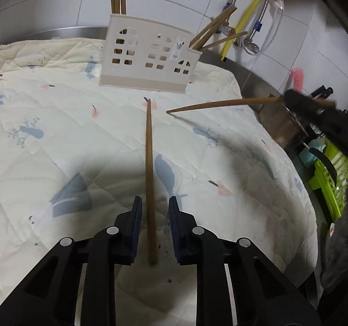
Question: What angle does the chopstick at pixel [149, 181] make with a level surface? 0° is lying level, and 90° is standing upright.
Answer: 1 degree

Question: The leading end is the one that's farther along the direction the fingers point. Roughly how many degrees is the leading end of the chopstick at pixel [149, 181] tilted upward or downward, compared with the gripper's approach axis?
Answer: 37 degrees up

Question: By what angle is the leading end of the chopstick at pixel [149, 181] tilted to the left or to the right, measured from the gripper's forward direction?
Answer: 3 degrees left

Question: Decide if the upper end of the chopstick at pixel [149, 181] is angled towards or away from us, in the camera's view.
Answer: Away

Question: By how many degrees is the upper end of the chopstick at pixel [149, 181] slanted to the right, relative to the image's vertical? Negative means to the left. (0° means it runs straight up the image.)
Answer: -2

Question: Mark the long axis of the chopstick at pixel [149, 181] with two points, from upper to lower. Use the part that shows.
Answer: [148, 97] and [152, 264]

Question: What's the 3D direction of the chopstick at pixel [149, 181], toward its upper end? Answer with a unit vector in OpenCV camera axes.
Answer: [-0.12, -0.79, 0.60]

